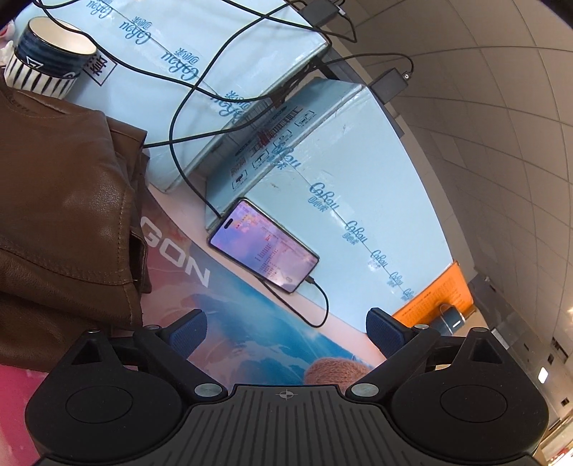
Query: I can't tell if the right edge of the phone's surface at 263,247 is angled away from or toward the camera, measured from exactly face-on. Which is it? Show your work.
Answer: Normal (right, down, forward): [0.41, 0.36, -0.84]
Result: away
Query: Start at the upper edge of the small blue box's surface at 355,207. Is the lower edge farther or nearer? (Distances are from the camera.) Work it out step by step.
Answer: Normal (right, down, forward): [0.26, 0.52, -0.81]
Result: farther
